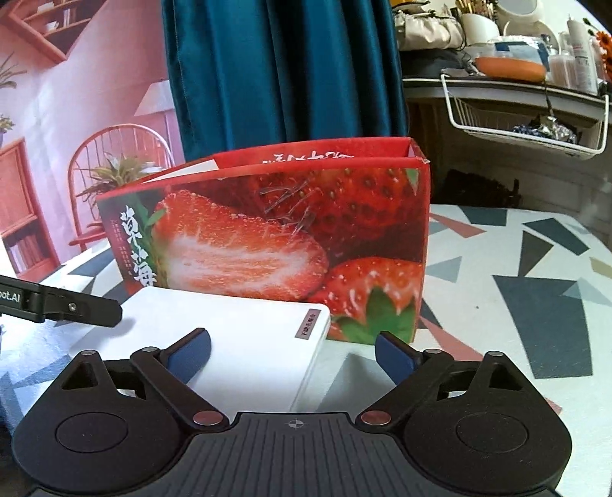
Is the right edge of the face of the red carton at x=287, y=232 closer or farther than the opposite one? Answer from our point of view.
closer
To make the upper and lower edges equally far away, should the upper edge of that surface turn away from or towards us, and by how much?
turn it away from us by 23 degrees
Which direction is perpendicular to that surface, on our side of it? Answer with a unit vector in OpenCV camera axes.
[-0.32, 0.41, -0.85]
